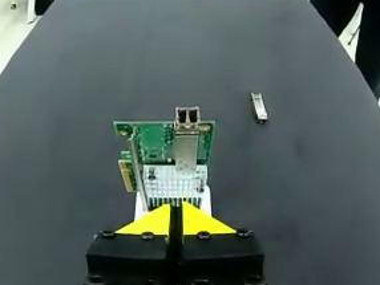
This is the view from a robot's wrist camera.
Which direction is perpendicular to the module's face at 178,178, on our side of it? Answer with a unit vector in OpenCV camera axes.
x=-0.06, y=0.69, z=-0.72
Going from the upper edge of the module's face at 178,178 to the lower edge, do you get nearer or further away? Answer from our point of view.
further away
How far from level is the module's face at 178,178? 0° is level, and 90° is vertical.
81 degrees
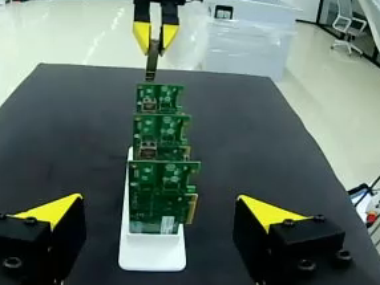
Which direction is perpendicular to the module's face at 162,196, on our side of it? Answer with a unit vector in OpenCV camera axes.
x=0.13, y=0.61, z=-0.78
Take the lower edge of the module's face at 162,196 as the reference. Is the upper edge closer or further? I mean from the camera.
closer
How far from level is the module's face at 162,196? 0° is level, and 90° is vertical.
89 degrees
